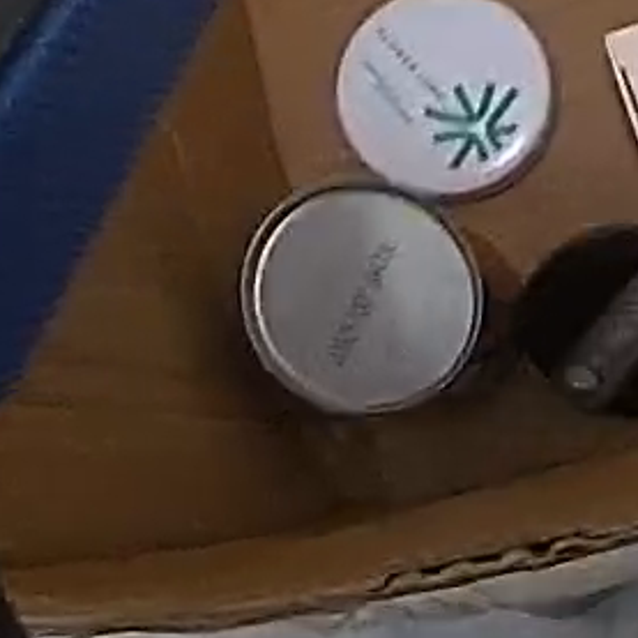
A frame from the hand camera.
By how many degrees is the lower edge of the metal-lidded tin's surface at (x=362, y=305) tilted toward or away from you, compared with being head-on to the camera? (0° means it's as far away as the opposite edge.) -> 6 degrees toward me
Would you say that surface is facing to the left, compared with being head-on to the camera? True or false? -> true
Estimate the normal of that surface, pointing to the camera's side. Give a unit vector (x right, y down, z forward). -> (-0.31, -0.10, -0.95)
